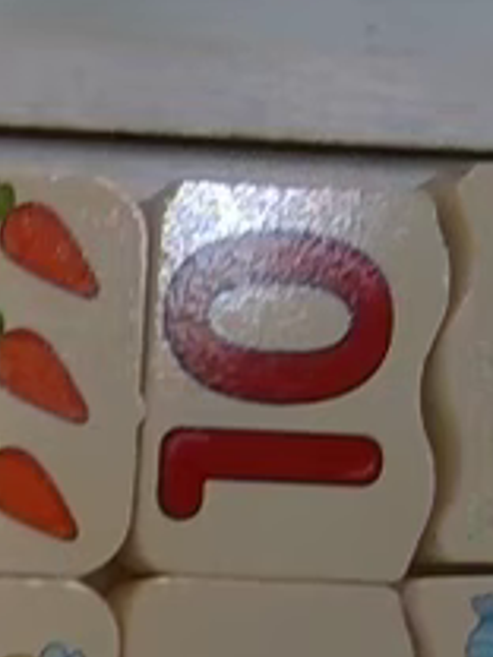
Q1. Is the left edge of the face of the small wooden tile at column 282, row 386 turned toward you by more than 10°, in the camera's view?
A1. Yep

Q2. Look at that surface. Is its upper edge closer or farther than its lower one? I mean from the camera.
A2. Farther

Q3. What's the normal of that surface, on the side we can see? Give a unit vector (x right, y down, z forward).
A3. x=0.53, y=-0.19, z=-0.83

